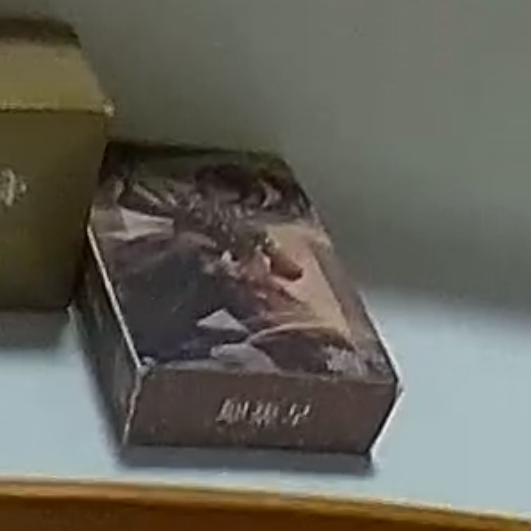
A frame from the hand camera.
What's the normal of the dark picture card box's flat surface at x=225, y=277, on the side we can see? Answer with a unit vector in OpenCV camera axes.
(0.28, -0.78, -0.56)
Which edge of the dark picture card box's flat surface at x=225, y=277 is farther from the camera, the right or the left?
The right edge.
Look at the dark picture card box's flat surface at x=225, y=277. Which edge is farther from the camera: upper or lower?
The upper edge.
